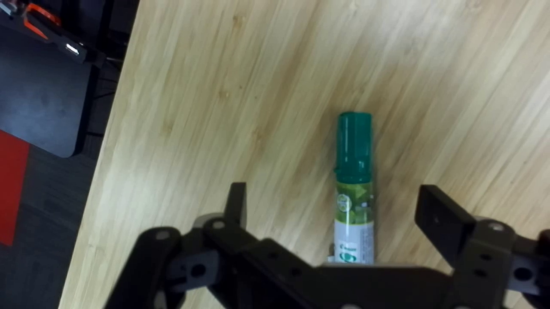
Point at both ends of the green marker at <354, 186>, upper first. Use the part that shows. <353, 112> and <356, 264>
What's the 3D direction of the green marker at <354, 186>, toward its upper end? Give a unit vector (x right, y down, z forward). [-0.04, -1.00, -0.08]
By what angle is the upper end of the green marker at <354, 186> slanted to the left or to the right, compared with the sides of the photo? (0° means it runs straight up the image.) left by 1°
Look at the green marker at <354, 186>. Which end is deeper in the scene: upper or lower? lower
